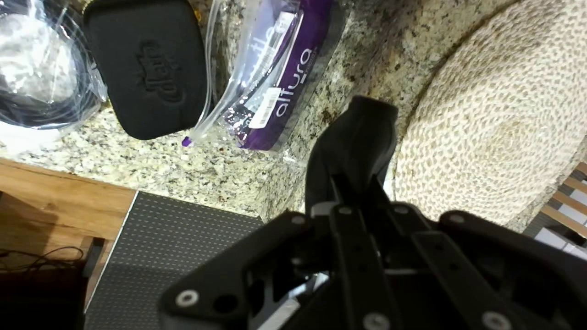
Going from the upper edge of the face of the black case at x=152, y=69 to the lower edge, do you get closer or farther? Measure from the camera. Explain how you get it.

Normal (right, down, forward): (0.37, 0.43, -0.82)
Result: Farther

